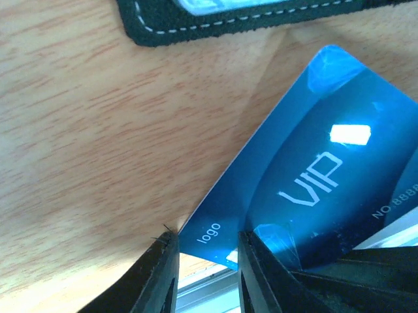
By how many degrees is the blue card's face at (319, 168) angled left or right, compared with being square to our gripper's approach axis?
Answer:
right by 2°
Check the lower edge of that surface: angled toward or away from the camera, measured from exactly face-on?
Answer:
away from the camera
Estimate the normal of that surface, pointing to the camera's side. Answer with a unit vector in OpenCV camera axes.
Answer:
[0.02, 0.42, -0.91]
